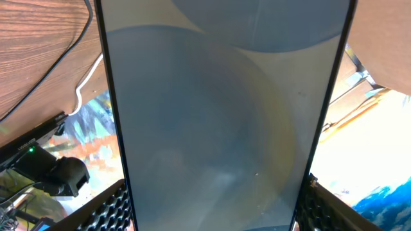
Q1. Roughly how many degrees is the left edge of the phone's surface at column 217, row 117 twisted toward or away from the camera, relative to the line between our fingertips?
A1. 1° toward

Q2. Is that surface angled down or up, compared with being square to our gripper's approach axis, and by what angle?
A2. 3° up

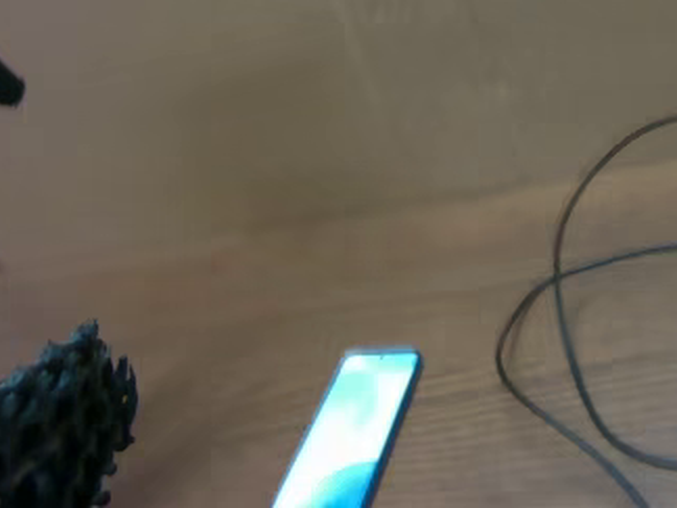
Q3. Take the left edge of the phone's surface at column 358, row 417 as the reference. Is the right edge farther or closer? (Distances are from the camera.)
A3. closer

